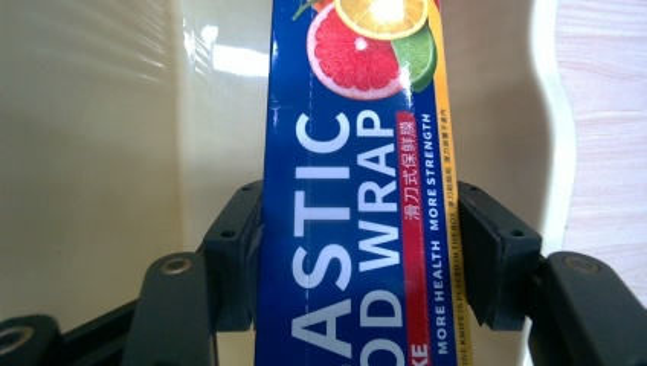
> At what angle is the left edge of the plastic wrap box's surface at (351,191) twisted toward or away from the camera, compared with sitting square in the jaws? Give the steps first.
Normal (right, down, forward): [0.03, -0.19, -0.98]
Line between the fingertips: [1.00, 0.00, 0.00]
Result: toward by 2 deg
